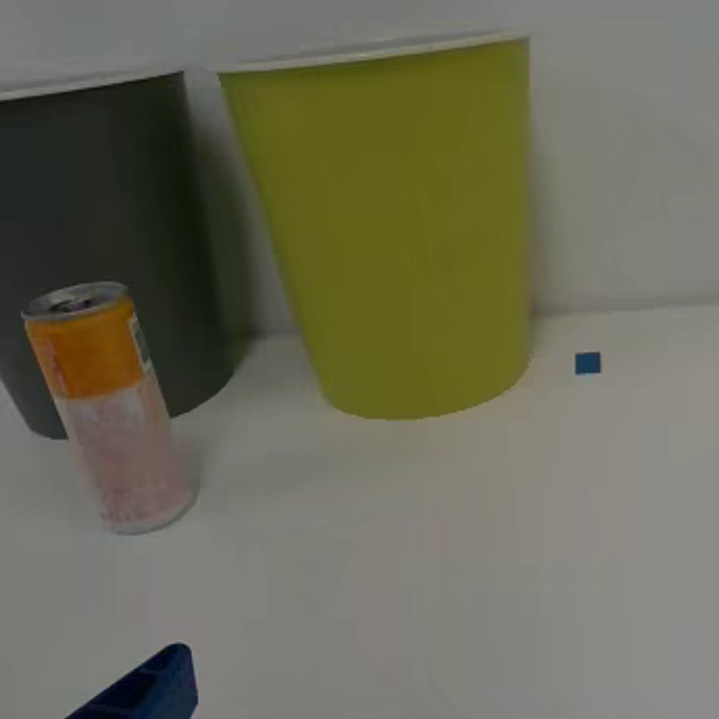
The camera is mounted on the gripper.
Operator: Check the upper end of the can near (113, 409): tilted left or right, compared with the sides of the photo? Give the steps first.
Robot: Ends: upper (67, 287); lower (158, 526)
Result: left
